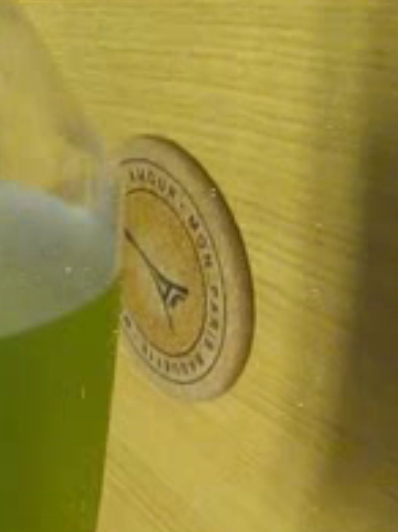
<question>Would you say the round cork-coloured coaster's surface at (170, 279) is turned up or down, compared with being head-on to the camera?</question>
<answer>down</answer>
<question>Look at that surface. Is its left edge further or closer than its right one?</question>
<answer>further</answer>
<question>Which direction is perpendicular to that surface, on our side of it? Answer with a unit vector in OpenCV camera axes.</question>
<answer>[-0.83, 0.23, -0.51]</answer>
